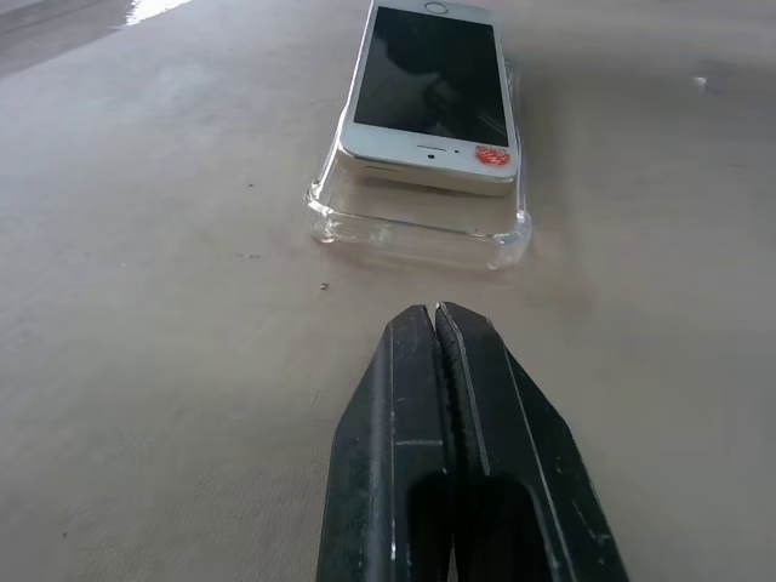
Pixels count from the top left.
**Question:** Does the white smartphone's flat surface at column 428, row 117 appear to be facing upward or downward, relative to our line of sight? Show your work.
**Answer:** Normal (right, down, forward): x=0.10, y=-0.59, z=-0.80
Result: Up

